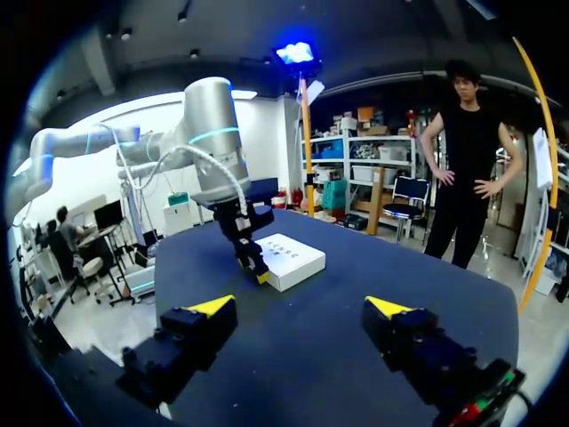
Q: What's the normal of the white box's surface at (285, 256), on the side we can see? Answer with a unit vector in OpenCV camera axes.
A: [-0.09, -0.96, -0.28]
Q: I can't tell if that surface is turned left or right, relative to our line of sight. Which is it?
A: left
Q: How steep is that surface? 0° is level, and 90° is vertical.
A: 2 degrees
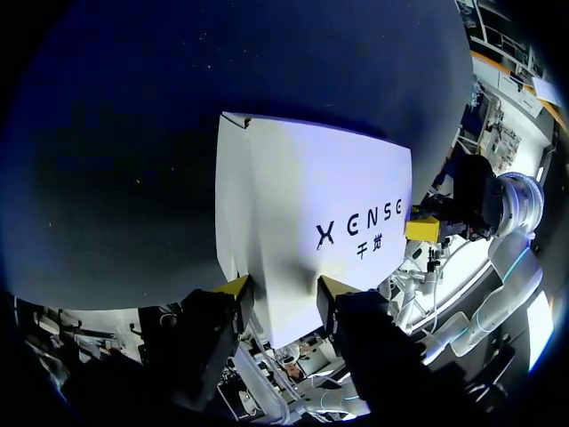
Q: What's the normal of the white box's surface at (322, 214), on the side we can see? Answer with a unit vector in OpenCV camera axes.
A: [0.55, 0.20, -0.81]
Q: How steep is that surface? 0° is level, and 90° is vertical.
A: 26 degrees
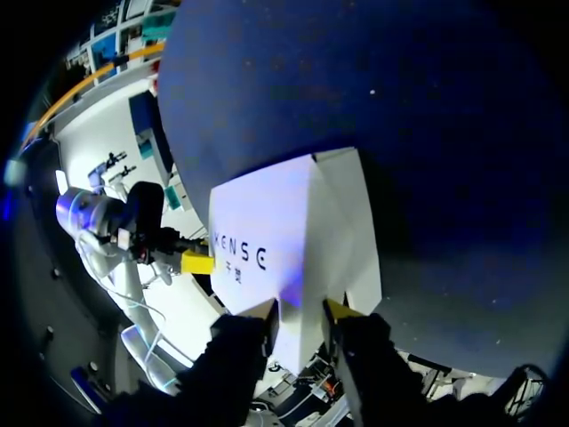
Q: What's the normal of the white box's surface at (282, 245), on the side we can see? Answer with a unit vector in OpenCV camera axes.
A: [-0.81, 0.00, -0.59]
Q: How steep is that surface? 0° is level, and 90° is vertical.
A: 27 degrees
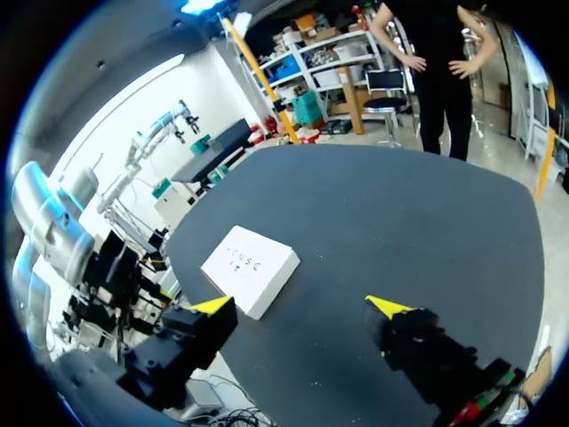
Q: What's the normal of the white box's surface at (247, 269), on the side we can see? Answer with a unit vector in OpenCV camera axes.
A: [-0.43, -0.68, -0.59]
